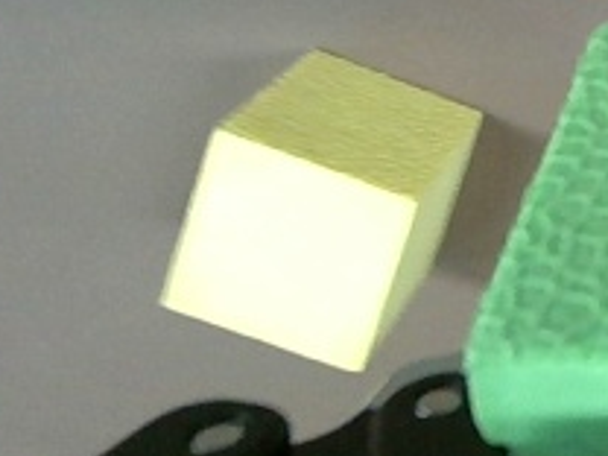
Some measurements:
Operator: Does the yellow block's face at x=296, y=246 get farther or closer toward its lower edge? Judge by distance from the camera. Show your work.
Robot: Normal (right, down, forward): x=-0.40, y=0.48, z=-0.78
Result: farther
